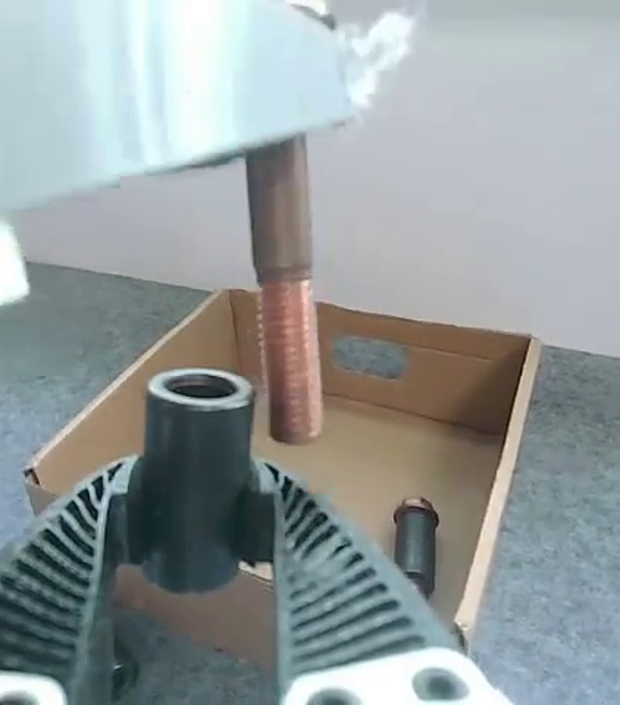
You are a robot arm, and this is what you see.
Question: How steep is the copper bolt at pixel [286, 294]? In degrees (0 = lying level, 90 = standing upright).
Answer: 73 deg

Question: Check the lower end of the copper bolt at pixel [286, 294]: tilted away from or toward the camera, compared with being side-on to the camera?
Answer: away

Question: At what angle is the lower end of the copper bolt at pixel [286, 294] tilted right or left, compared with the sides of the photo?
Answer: 4 deg right

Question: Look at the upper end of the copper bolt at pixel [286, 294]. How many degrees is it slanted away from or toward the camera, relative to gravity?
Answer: 16 deg away

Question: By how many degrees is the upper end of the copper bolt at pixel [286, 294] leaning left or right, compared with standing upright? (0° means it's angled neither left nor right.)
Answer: 2 deg right

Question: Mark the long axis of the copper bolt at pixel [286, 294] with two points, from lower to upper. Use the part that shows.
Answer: [297, 443] and [275, 140]

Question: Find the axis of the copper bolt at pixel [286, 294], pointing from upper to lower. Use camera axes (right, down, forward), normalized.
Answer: x=0.06, y=0.96, z=0.27

